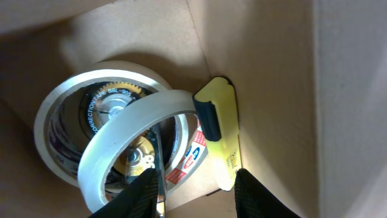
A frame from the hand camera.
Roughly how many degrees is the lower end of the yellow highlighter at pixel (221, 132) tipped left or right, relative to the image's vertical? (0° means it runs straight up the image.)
Right by 10°
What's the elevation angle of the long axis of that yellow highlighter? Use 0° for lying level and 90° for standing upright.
6°
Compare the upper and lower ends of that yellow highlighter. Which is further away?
Lower
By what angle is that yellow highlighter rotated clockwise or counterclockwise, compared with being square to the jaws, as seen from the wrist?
Counterclockwise by 12°
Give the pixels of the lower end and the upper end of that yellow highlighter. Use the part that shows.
(231, 190) and (211, 77)
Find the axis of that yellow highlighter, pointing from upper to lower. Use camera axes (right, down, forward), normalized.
(0.21, 0.80, 0.56)
